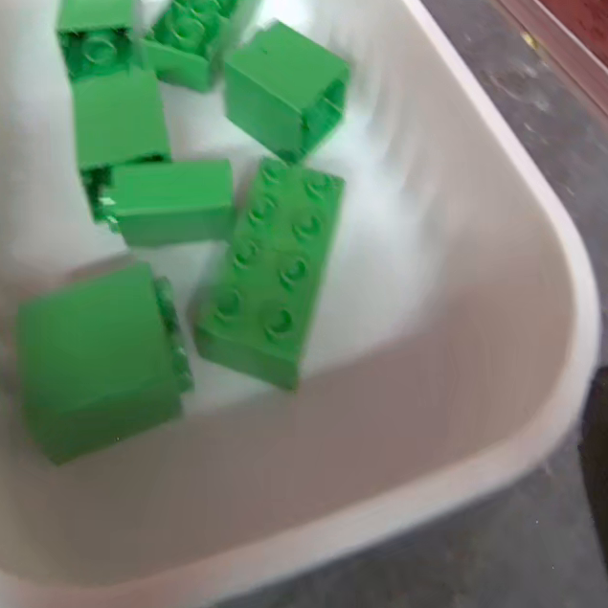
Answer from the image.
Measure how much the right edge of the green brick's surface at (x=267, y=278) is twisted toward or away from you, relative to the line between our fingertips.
1 deg toward me.
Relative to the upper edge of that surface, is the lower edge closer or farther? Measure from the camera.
Closer.
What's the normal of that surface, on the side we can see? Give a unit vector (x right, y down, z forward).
(0.05, -0.44, -0.90)
